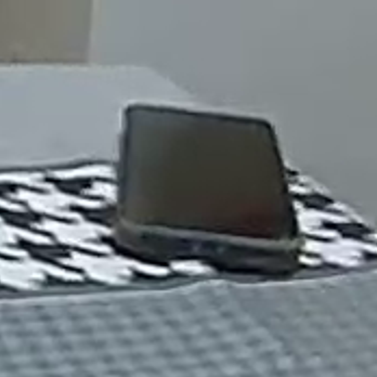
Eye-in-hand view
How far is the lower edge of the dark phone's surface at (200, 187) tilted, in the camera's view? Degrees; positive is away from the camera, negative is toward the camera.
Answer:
-69
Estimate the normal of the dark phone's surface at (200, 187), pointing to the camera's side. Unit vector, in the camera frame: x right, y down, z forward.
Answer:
[0.12, -0.93, -0.36]
